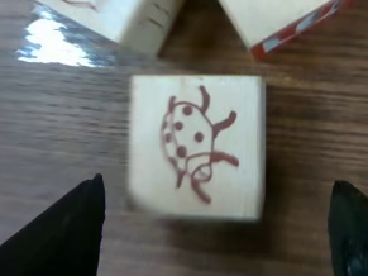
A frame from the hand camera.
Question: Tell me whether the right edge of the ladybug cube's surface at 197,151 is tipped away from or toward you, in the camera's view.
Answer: Toward

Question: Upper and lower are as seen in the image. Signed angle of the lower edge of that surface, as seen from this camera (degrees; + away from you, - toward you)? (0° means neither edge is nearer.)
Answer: 7

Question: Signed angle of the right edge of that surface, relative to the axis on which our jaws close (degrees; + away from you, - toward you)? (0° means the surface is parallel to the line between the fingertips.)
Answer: -8

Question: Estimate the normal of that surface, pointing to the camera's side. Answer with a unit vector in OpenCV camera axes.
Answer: x=-0.22, y=0.09, z=-0.97

